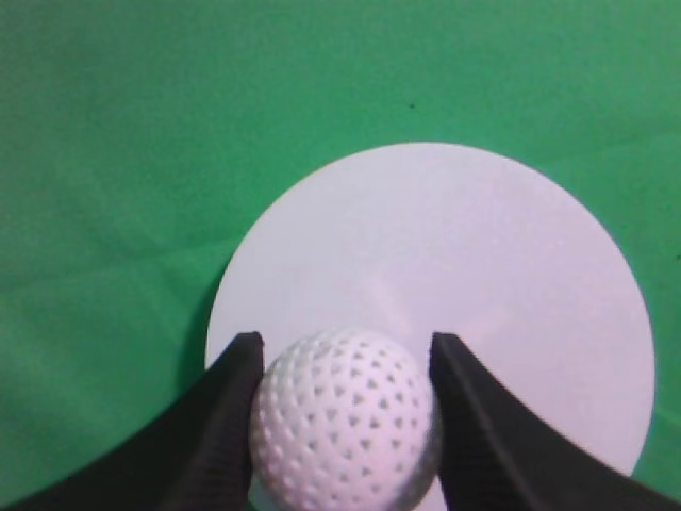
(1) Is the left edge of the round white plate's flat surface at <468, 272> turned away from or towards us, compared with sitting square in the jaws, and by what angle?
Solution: away by 7°
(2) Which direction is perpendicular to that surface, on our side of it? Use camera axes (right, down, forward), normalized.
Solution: (-0.13, -0.01, -0.99)
